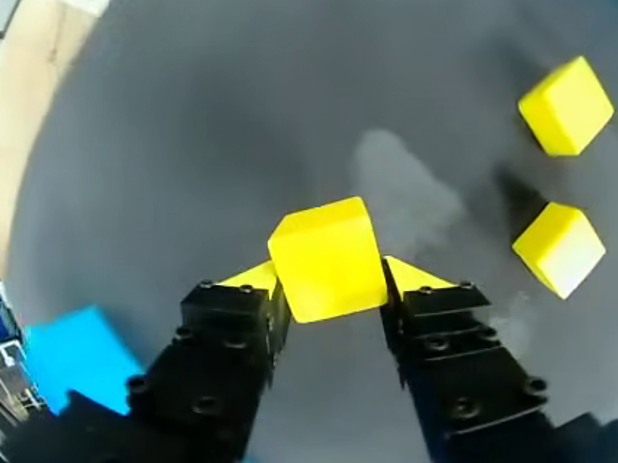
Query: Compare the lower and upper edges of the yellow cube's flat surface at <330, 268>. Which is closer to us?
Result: the upper edge
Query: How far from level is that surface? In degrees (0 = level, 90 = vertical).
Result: 12 degrees
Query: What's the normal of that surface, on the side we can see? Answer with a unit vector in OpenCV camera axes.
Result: [-0.04, 0.29, -0.96]
